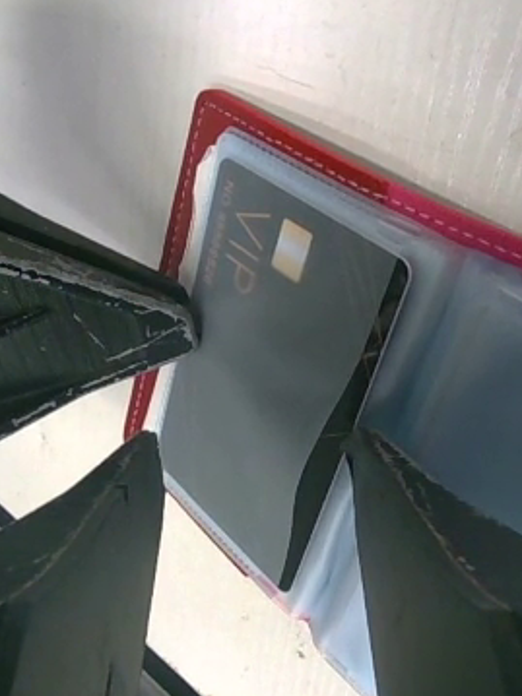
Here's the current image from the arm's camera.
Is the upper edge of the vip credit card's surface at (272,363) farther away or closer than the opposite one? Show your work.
Normal (right, down, forward): x=-0.71, y=0.18, z=-0.68
Result: closer
